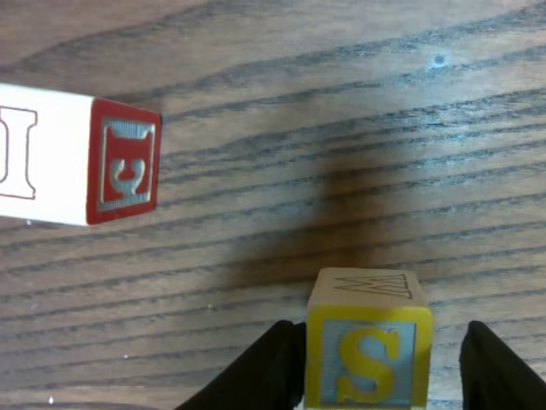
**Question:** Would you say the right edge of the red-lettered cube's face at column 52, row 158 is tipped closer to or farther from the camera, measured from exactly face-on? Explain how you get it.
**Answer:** Normal (right, down, forward): x=-0.21, y=0.11, z=-0.97
Result: closer

